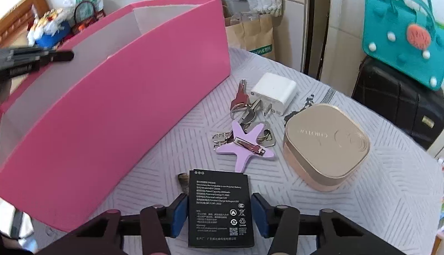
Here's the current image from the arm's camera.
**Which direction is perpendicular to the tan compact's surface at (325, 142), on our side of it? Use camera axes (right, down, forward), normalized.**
(-0.13, -0.64, -0.76)

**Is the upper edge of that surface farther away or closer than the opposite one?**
Farther away.

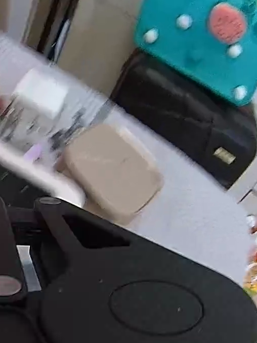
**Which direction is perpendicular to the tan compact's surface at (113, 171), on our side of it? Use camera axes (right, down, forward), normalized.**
(0.51, -0.58, -0.63)

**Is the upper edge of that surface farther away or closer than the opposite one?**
Farther away.

